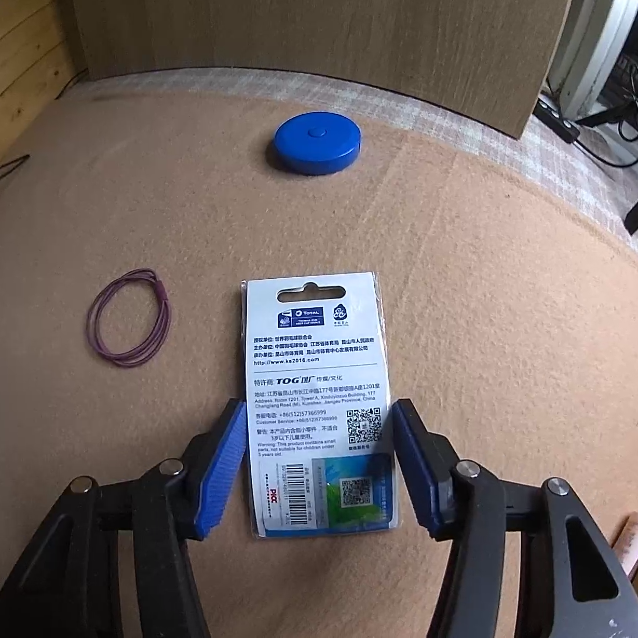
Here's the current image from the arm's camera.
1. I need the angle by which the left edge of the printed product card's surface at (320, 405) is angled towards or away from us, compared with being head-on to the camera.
3 degrees away
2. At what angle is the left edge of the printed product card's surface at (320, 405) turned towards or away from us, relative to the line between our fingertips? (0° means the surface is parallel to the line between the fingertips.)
3 degrees away
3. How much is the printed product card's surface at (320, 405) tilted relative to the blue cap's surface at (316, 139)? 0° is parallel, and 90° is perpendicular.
3 degrees
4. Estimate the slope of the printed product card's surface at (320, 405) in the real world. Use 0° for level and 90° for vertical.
1 degree
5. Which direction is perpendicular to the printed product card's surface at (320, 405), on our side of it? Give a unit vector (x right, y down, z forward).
[-0.05, -0.32, -0.95]
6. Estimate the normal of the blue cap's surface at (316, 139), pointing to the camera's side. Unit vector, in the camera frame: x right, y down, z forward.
[-0.05, -0.27, -0.96]
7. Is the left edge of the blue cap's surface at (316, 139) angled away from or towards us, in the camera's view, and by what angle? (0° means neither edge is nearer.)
5 degrees away
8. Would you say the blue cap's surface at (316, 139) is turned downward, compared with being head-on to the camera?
no
